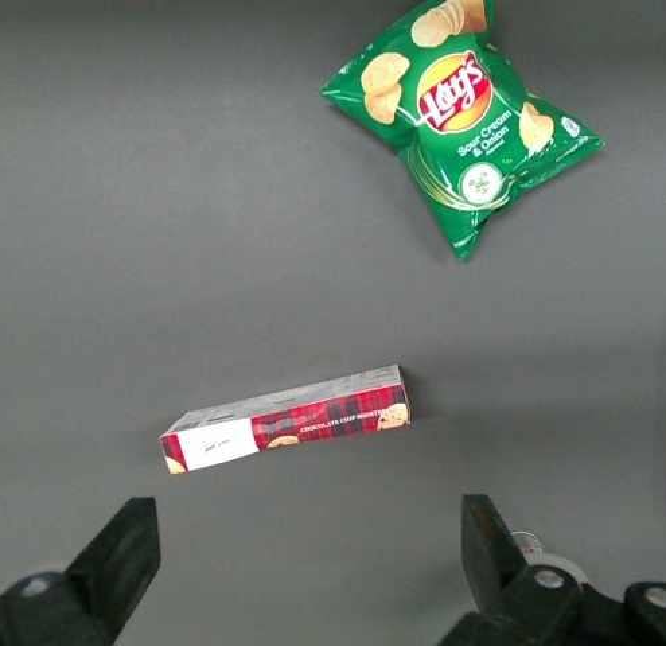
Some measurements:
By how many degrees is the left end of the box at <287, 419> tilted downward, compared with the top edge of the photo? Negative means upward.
14
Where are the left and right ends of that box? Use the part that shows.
<163, 450> and <404, 390>
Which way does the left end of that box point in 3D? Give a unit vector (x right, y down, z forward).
(-0.97, 0.25, 0.05)
